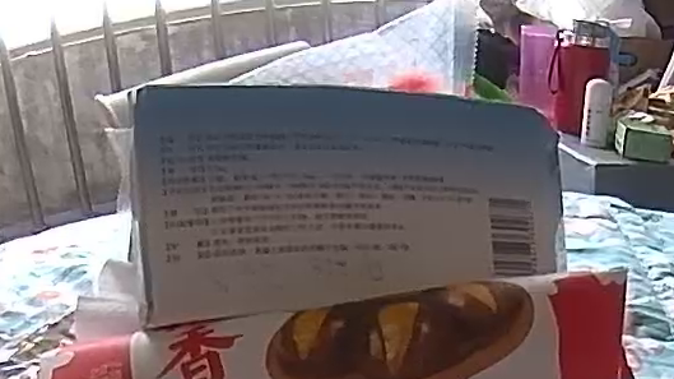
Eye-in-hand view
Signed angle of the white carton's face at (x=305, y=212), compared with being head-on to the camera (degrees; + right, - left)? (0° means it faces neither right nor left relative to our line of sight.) 19
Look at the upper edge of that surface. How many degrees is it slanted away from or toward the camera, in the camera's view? Away by 12 degrees
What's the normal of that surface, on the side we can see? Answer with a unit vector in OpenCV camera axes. [0.36, -0.23, -0.91]
